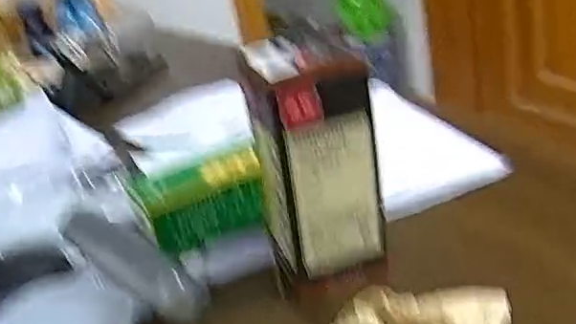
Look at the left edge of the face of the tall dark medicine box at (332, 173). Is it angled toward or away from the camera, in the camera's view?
toward
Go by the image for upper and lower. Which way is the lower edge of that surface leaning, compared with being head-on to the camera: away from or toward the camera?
away
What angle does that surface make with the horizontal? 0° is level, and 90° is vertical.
90°
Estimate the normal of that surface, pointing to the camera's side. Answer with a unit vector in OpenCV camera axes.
[0.31, 0.38, -0.87]
